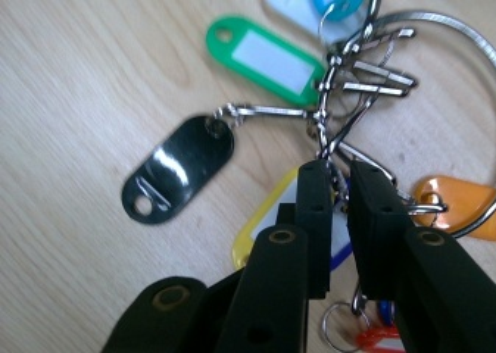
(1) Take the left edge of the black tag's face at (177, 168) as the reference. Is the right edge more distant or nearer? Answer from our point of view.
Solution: nearer
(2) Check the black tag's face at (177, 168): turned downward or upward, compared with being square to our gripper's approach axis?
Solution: up
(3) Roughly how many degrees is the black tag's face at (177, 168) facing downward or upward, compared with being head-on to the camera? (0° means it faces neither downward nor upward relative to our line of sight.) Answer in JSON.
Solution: {"direction": "up", "degrees": 2}
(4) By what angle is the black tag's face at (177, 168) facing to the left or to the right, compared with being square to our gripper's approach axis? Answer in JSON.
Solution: {"direction": "right", "degrees": 5}
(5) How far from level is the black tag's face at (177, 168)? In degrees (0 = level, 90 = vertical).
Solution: 3 degrees
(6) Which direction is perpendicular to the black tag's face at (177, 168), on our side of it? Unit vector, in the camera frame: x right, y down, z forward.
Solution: x=-0.10, y=-0.02, z=-0.99
